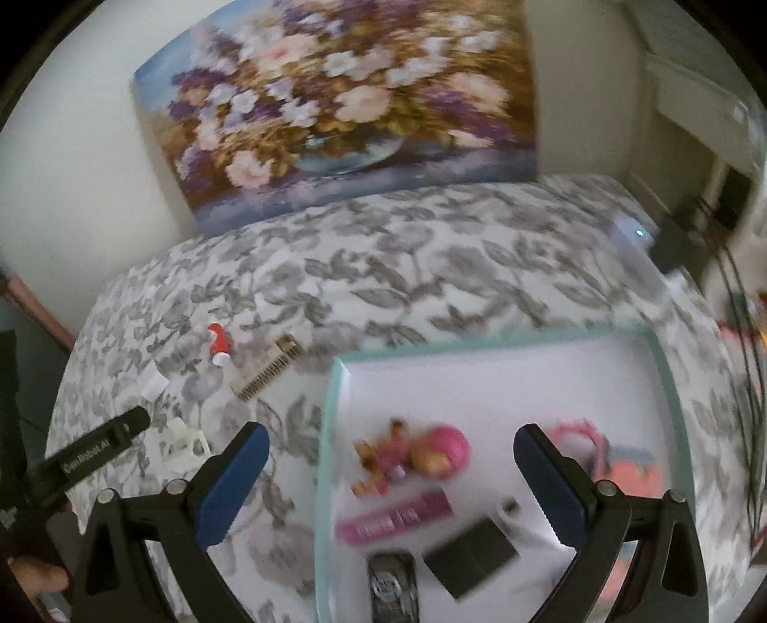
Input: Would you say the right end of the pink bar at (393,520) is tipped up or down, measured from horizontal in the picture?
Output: Up.
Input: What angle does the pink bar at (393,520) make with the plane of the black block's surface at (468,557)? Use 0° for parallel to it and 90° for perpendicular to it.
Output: 4°.
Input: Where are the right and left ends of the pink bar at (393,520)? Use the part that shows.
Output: (447,499) and (337,538)
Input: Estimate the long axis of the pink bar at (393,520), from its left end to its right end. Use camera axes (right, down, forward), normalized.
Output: x=0.91, y=-0.40, z=0.05
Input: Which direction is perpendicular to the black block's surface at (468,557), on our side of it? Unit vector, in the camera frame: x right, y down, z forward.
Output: x=-0.14, y=-0.60, z=-0.79
